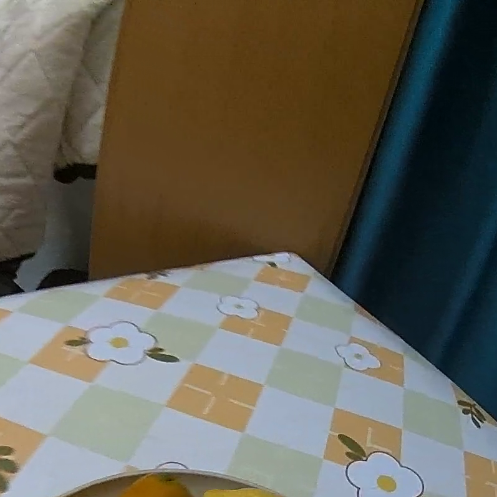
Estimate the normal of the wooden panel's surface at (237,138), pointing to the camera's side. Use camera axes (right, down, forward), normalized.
x=0.06, y=0.41, z=-0.91
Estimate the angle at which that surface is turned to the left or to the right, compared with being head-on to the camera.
right by 2 deg
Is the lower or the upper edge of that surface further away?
lower
